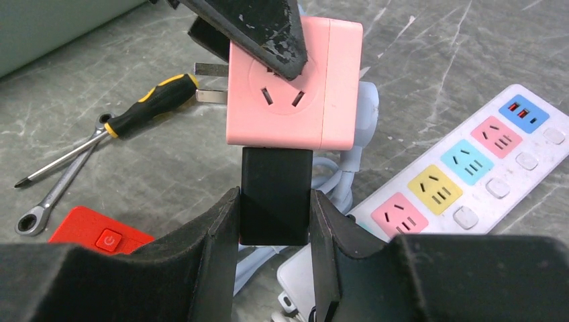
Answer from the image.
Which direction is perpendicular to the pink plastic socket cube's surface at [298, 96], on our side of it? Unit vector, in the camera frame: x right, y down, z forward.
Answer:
(0.07, 0.09, -0.99)
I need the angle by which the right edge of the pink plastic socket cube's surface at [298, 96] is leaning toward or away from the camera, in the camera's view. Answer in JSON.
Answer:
{"direction": "away", "degrees": 7}
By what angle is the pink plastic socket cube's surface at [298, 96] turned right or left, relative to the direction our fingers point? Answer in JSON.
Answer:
{"direction": "right", "degrees": 8}
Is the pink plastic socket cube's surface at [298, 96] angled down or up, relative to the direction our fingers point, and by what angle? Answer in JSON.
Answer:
{"direction": "up", "degrees": 45}
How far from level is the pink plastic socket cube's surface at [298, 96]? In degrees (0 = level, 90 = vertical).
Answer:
33 deg
